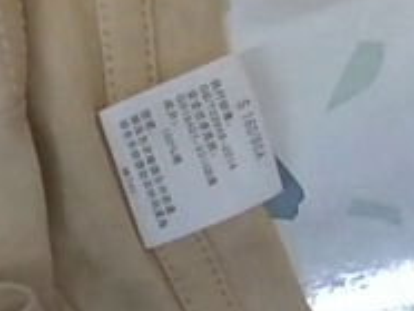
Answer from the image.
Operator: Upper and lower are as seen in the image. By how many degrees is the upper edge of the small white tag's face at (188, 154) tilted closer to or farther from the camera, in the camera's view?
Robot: closer by 5°
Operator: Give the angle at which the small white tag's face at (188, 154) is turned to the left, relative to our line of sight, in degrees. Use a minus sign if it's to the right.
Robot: 0
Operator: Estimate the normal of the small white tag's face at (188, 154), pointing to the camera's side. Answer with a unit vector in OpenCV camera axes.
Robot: (0.02, 0.09, -1.00)
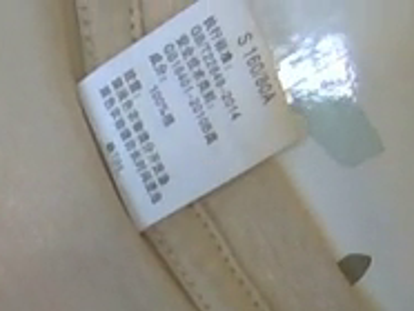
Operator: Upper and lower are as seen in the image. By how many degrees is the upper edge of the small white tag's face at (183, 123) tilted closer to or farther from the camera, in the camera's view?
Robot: farther by 5°
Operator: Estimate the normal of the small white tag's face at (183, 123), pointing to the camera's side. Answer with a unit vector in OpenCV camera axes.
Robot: (-0.02, -0.05, -1.00)
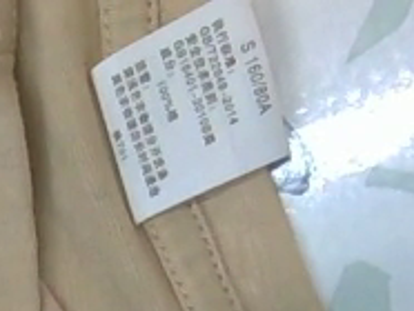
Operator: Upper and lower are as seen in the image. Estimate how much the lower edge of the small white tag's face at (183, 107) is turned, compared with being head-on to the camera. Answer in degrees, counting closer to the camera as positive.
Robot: 10
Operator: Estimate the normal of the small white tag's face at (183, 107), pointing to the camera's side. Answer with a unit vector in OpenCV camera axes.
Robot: (-0.07, -0.13, -0.99)
